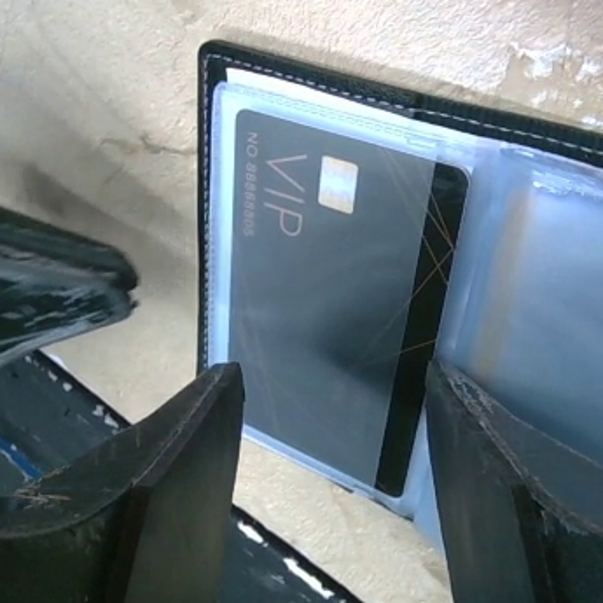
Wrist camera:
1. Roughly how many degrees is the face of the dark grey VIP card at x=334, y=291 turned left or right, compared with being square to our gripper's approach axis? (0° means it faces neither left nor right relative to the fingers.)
left by 37 degrees
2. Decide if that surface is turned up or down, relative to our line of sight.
down
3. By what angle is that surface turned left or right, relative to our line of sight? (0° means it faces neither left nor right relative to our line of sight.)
left by 37 degrees
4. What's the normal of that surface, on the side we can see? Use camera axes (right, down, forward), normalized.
x=-0.60, y=0.34, z=-0.72
